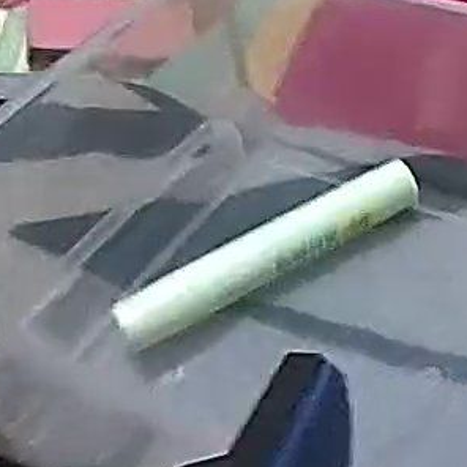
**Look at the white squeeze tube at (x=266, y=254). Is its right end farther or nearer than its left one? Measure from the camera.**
farther

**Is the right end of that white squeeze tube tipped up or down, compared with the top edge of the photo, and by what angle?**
28 deg up

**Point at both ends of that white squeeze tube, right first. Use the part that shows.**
(x=413, y=176) and (x=120, y=333)

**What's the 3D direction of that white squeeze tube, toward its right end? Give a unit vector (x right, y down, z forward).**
[0.87, -0.45, 0.22]

